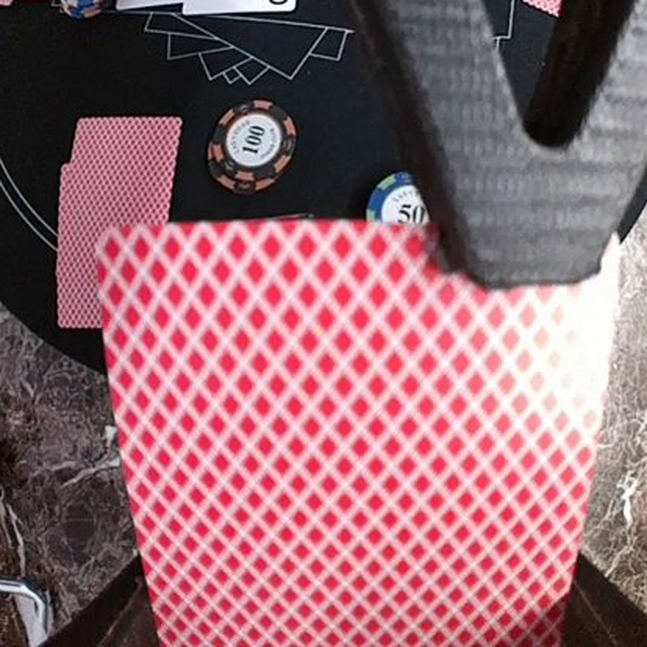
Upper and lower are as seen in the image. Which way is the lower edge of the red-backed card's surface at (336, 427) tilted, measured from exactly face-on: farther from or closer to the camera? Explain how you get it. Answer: Normal (right, down, forward): [-0.08, 0.26, -0.96]
Result: Farther.
